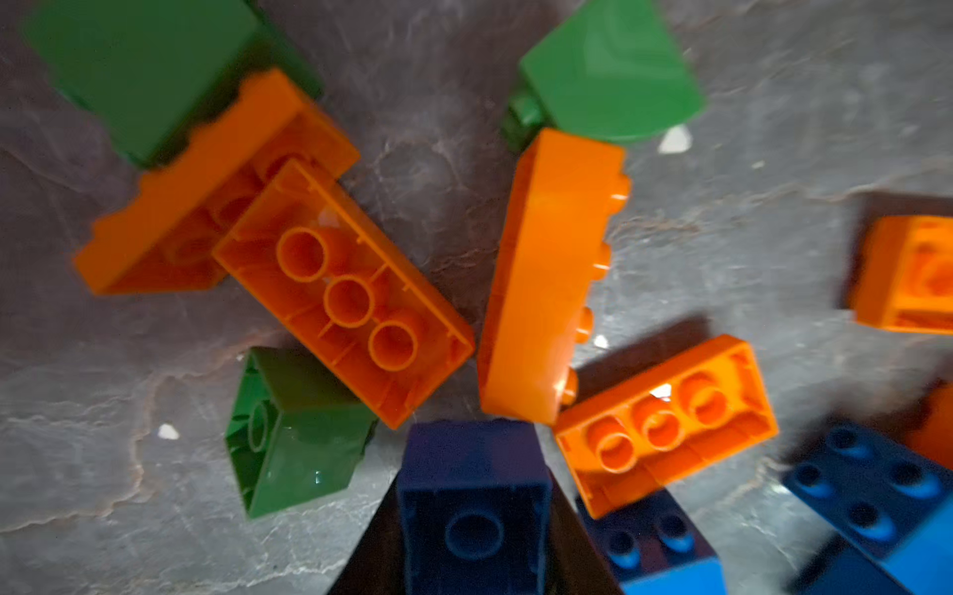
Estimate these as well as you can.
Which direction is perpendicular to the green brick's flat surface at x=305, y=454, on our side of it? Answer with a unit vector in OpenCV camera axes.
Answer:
(0.69, 0.37, -0.63)
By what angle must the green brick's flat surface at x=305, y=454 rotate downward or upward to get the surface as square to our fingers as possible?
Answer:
turn it upward by 3 degrees
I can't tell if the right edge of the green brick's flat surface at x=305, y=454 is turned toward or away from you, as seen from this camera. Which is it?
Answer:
away from me
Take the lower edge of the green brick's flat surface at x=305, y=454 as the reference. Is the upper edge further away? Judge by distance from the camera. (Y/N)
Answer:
N
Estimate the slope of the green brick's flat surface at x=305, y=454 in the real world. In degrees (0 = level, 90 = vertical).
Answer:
45 degrees
